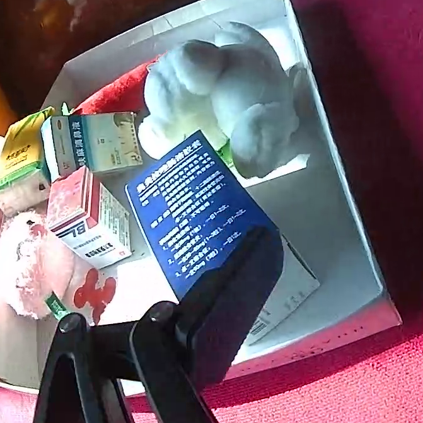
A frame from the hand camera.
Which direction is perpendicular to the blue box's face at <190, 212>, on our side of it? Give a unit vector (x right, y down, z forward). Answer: (-0.46, -0.52, -0.72)
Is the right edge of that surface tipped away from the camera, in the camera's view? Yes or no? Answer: No
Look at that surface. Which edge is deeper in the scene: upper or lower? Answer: Upper
